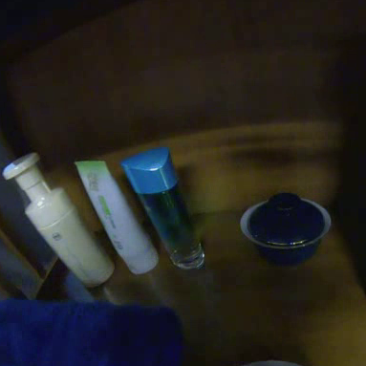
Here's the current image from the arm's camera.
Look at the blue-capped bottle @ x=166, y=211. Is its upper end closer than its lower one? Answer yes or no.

Yes.

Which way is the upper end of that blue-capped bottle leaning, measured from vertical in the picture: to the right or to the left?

Left.

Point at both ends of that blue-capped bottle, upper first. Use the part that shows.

x=143, y=151 and x=192, y=271

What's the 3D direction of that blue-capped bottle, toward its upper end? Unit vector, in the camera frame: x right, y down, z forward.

[-0.25, -0.84, -0.48]

